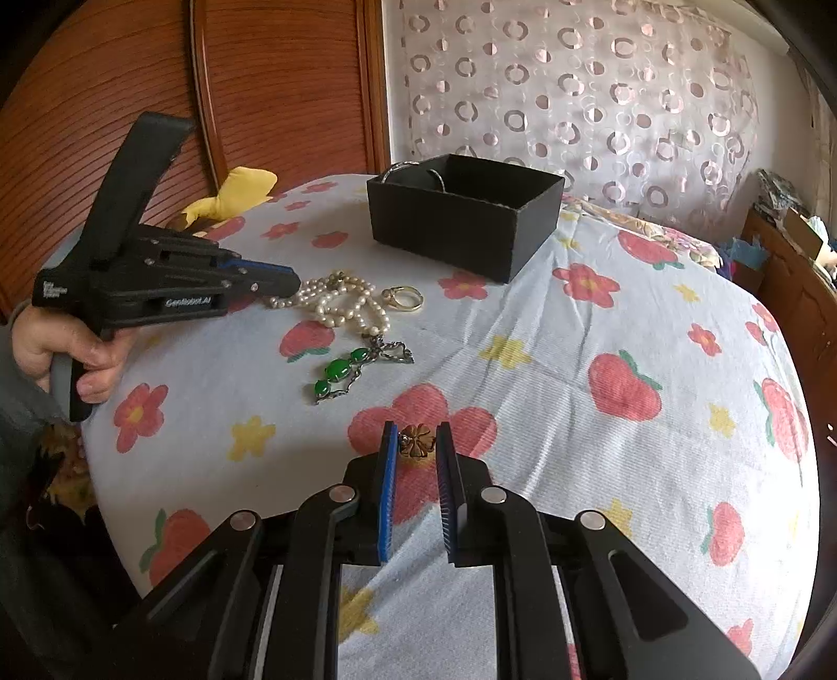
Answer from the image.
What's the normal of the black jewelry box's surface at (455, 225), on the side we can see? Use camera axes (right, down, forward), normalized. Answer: (-0.58, 0.59, -0.56)
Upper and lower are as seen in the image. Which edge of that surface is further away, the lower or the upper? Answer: Lower.
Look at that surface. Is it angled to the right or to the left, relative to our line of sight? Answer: Left.
